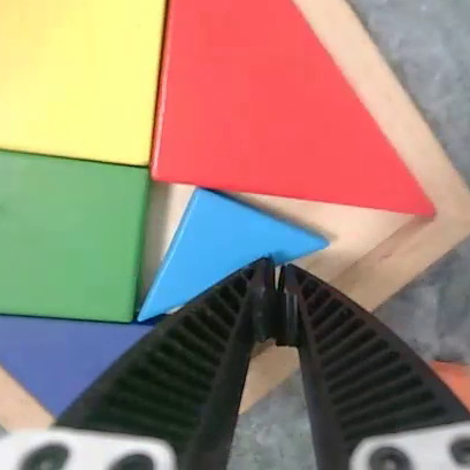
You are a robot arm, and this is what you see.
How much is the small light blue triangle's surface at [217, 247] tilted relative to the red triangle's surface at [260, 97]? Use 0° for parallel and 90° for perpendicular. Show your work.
Normal (right, down, forward): [0.12, 0.30, -0.95]
Other normal: [0.04, 0.21, -0.98]
Result: 7°.
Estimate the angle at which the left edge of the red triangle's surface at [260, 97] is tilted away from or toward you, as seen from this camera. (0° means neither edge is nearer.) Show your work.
Normal (right, down, forward): [0.04, 0.21, -0.98]
Result: 5° toward.
